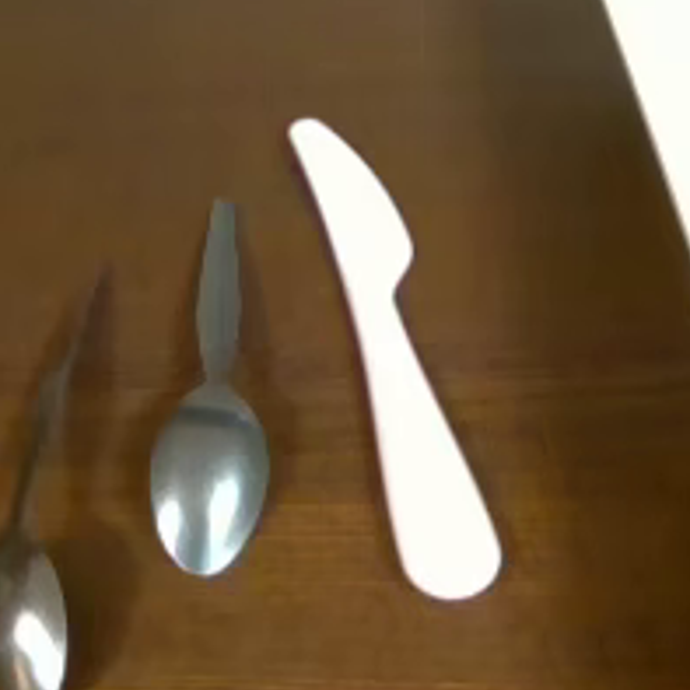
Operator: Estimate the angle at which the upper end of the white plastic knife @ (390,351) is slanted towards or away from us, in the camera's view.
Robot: away by 42°
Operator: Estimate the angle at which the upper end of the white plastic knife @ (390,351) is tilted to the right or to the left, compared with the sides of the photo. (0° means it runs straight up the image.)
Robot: left by 14°
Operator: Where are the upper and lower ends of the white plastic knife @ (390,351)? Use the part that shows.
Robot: (329,112) and (453,600)
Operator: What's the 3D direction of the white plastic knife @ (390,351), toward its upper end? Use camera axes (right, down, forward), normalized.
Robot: x=-0.16, y=-0.74, z=0.66
